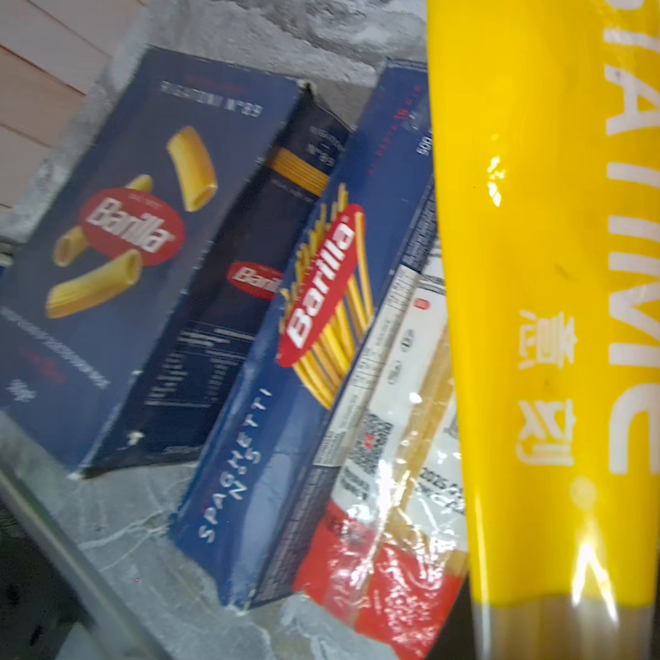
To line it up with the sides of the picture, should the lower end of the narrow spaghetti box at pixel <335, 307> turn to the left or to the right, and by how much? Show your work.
Ends: lower <219, 607>; upper <428, 69>
Result: turn it 21° right
